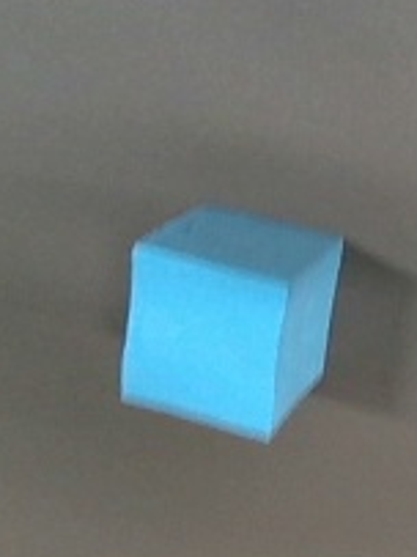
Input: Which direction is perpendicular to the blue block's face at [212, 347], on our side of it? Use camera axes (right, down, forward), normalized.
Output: x=-0.40, y=0.31, z=-0.86
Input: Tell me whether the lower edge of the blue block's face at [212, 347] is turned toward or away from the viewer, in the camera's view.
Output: away
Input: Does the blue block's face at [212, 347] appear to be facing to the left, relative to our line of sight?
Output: yes
